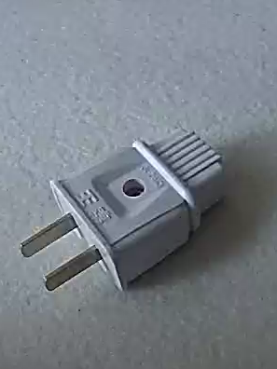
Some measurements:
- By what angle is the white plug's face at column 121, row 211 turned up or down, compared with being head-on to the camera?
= Up by 38°
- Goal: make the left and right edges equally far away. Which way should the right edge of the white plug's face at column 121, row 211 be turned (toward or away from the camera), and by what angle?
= Turn it away from the camera by 4°
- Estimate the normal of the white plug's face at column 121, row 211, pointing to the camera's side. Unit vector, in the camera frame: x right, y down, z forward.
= [-0.03, -0.65, -0.76]
